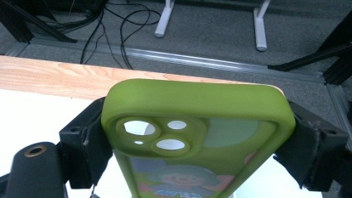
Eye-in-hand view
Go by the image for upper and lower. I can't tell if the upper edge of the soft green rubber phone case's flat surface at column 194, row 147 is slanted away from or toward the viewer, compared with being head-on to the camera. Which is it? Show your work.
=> Normal (right, down, forward): [0.00, 0.73, -0.68]
Result: Toward the viewer.
